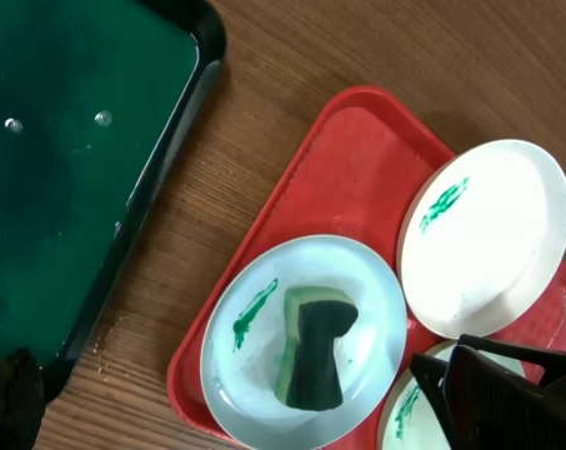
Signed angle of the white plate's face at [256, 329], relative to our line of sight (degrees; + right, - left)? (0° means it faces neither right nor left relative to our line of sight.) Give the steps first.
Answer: Normal (right, down, forward): x=0.40, y=0.17, z=-0.90
Result: 22
